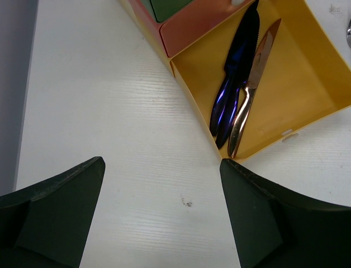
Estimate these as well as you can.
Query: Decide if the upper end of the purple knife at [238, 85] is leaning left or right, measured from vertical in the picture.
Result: right
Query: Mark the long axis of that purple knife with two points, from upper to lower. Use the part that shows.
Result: [261, 10] and [218, 148]
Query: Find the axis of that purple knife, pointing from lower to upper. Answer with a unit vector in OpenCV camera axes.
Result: [0.31, -0.95, 0.05]
